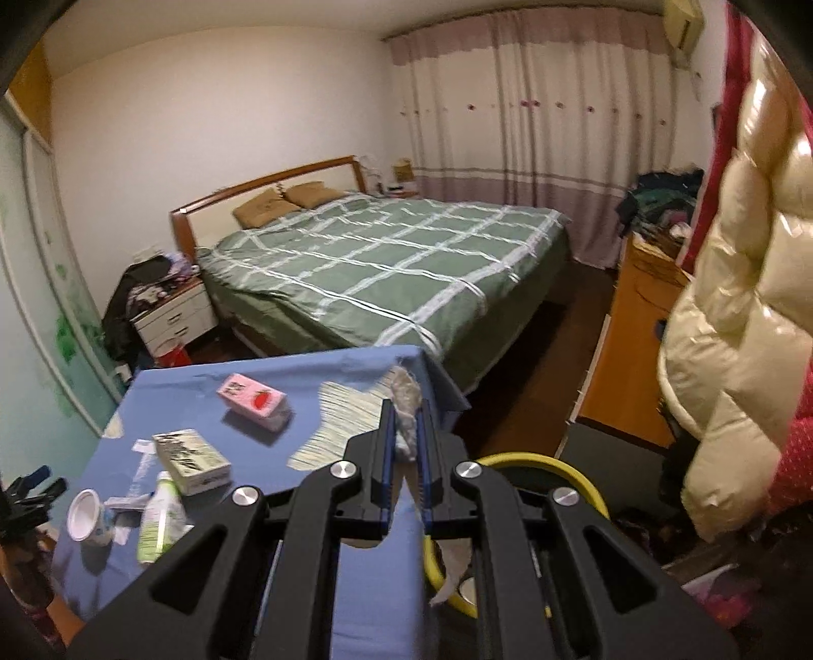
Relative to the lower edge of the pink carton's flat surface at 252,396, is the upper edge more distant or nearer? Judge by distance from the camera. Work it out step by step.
Normal (right, down, forward): x=-0.12, y=-0.78, z=-0.62
Result: more distant
